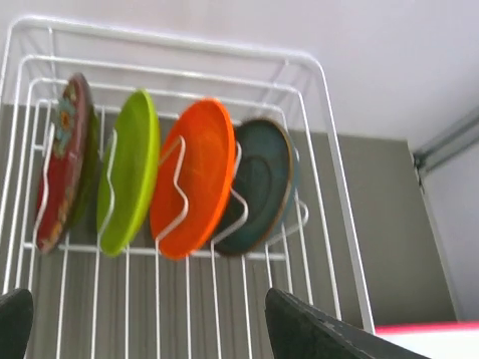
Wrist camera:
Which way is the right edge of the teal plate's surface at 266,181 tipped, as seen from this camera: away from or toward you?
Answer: Toward me
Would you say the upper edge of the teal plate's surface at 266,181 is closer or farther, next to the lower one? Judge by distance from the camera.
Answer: Farther
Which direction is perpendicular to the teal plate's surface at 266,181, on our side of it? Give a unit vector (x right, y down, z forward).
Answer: [-0.63, -0.35, -0.69]
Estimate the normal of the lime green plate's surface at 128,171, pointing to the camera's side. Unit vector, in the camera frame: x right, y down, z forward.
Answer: [-0.80, -0.19, -0.56]
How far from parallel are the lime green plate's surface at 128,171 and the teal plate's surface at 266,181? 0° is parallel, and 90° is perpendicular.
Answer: 16 degrees
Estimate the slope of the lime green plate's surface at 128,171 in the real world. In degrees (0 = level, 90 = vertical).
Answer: 76 degrees
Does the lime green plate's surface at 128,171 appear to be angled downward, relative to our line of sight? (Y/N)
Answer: N
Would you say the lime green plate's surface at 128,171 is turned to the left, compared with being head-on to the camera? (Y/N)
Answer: Y
